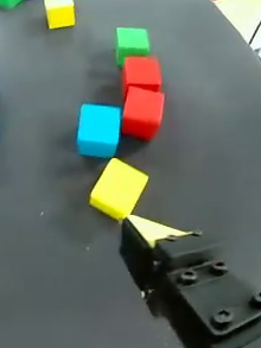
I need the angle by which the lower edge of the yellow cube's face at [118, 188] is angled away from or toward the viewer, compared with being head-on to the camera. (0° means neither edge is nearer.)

14 degrees toward

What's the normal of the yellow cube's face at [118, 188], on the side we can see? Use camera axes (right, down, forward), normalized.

x=0.15, y=-0.30, z=-0.94

